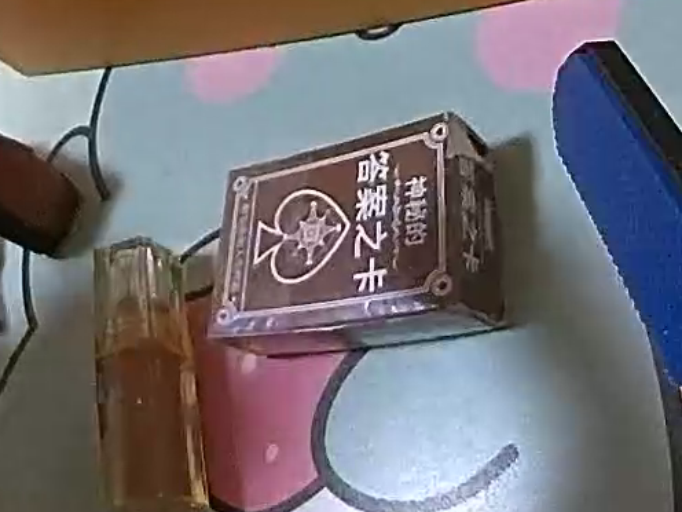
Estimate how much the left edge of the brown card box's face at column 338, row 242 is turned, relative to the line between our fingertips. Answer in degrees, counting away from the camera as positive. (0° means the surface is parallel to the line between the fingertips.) 37
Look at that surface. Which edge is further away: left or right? left
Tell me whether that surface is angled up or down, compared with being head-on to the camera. up
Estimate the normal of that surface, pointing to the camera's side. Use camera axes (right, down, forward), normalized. (-0.53, -0.29, -0.79)
